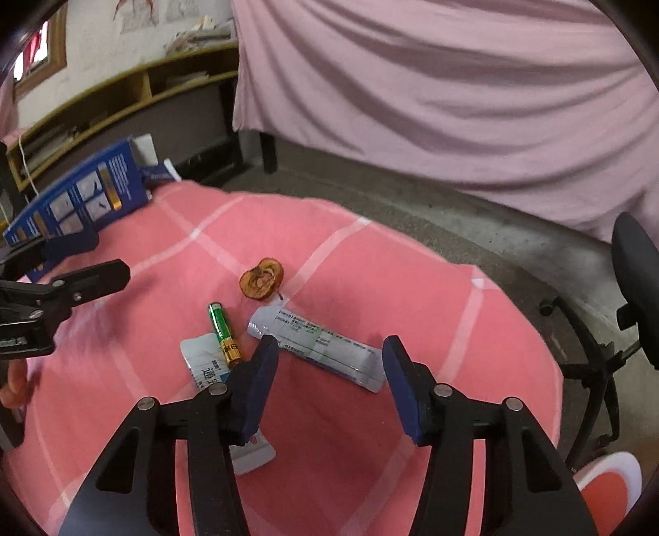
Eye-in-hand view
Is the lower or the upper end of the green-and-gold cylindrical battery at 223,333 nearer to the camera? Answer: the lower end
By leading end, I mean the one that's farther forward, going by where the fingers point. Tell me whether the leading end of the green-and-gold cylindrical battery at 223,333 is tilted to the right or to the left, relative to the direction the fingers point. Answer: to the left
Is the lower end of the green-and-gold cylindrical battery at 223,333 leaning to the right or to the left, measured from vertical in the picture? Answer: to the right
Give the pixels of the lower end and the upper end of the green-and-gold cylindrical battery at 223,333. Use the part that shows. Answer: 235,364 and 213,302
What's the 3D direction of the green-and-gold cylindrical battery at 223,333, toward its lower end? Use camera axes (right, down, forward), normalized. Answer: [0.51, 0.69, -0.52]
